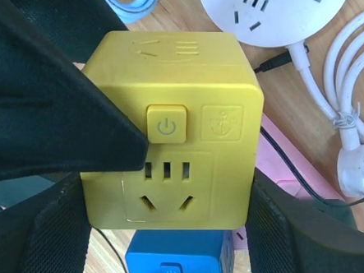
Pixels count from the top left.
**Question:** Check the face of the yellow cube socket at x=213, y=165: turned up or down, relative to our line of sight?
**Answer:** down

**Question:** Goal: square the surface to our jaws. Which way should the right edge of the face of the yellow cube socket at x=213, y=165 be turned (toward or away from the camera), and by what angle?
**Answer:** 0°

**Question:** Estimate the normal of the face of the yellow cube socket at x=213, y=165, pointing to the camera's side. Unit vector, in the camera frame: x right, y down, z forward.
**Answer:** (-0.01, 0.49, -0.87)

